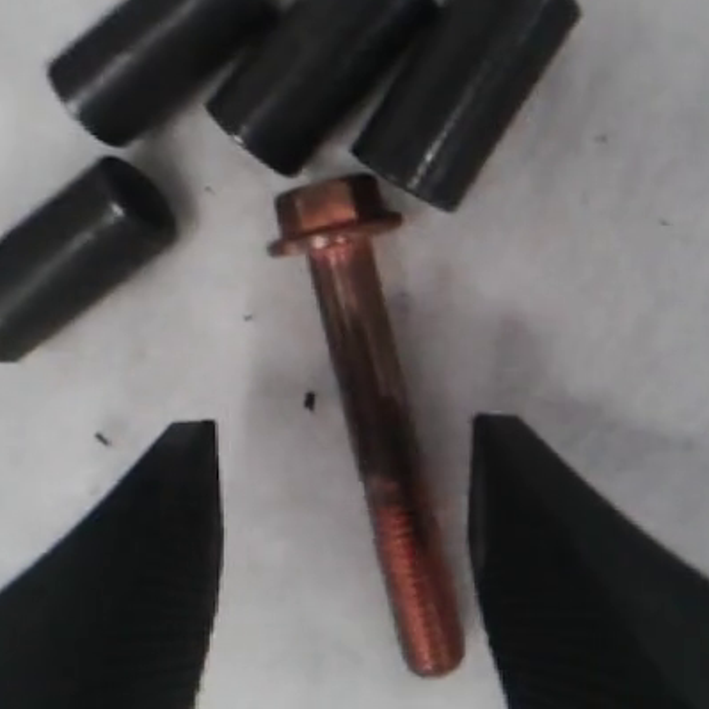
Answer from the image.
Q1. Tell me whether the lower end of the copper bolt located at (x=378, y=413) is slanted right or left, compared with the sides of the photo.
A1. Right.

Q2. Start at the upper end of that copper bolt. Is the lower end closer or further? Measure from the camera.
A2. Further.

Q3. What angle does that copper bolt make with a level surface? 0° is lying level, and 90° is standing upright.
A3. 3 degrees.

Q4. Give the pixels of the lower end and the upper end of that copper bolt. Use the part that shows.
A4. (x=439, y=675) and (x=323, y=182)

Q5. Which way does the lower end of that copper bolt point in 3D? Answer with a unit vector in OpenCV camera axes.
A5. x=0.23, y=0.97, z=0.12

